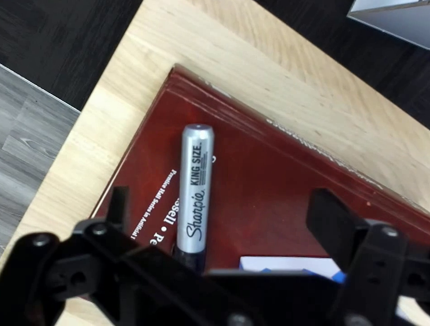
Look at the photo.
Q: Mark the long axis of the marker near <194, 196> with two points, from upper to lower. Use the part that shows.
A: <198, 124> and <190, 272>
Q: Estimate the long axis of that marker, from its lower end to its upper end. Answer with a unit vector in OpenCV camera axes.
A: [0.07, -0.94, -0.34]
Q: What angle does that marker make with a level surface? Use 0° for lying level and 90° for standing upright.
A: 0 degrees
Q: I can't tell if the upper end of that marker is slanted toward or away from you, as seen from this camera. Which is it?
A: toward
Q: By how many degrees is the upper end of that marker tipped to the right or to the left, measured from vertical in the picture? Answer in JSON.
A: {"direction": "right", "degrees": 3}
